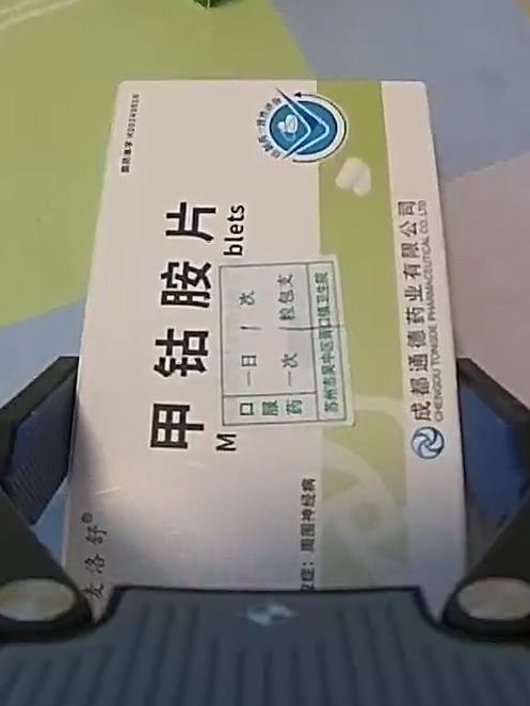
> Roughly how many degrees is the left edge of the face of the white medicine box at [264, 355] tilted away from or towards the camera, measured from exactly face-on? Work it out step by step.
Normal (right, down, forward): (-0.01, -0.34, -0.94)
Result: 1 degree away
